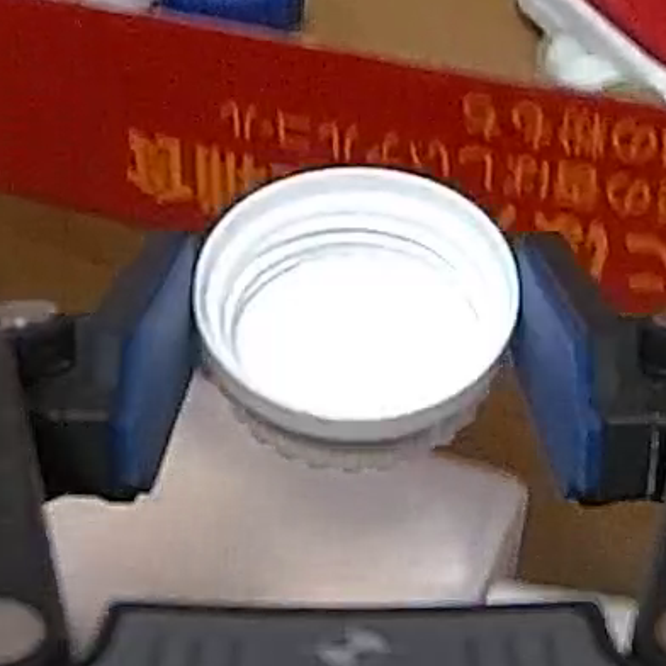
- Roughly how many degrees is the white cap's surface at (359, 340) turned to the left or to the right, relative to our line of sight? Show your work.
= Normal (right, down, forward): x=-0.01, y=-0.63, z=-0.77
Result: 0°
